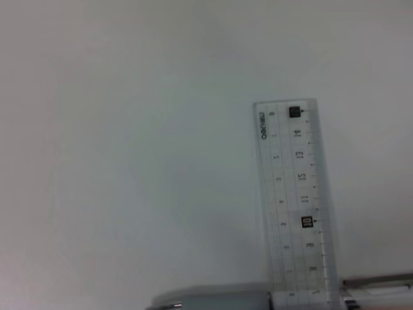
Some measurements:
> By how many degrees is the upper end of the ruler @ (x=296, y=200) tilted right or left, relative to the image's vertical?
5° left
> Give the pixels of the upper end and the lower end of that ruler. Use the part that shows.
(x=287, y=99) and (x=307, y=309)
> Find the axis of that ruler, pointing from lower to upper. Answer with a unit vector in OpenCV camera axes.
(-0.08, -0.99, 0.07)
